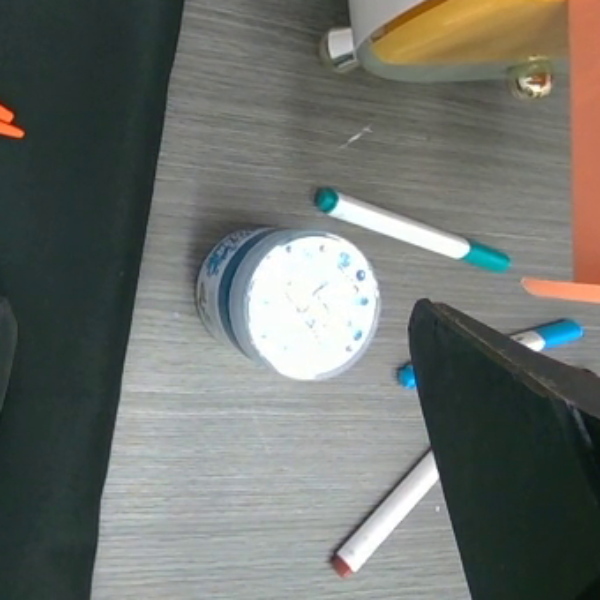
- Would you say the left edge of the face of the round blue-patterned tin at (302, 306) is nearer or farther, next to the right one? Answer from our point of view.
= Nearer
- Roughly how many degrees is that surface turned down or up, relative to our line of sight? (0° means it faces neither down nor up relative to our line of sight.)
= 8° down
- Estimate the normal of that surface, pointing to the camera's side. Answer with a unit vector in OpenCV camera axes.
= (0.41, 0.11, -0.91)
